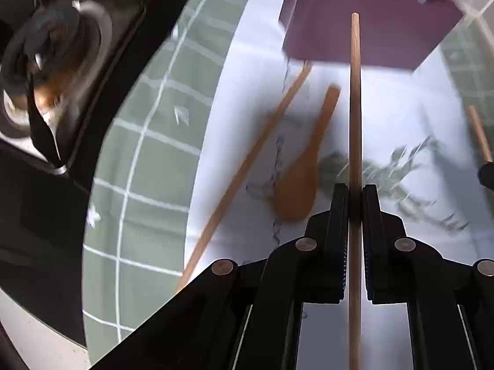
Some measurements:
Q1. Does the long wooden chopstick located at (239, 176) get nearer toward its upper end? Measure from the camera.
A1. no

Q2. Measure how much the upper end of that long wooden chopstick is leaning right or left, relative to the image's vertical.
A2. 30 deg right

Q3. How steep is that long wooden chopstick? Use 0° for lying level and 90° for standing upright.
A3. 1 deg

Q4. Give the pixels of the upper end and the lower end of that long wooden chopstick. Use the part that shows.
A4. (311, 64) and (178, 293)

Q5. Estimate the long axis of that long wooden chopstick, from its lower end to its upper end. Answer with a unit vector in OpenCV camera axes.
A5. x=0.48, y=-0.82, z=0.32

